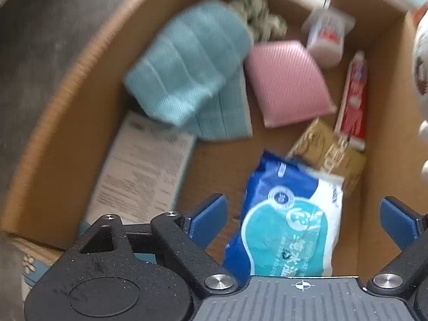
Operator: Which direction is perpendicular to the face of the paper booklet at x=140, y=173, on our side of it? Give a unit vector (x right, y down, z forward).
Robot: (0.20, -0.36, -0.91)
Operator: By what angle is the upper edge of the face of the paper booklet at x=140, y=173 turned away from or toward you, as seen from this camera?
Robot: Away by 18 deg.
